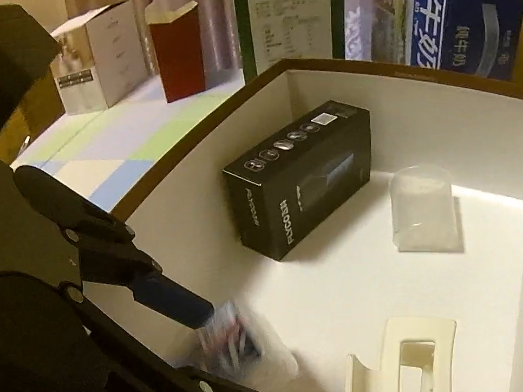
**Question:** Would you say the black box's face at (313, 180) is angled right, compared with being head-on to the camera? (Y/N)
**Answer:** Y

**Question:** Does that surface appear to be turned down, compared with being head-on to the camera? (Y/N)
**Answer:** Y

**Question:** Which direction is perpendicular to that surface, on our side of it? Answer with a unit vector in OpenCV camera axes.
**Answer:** (0.67, 0.32, -0.67)

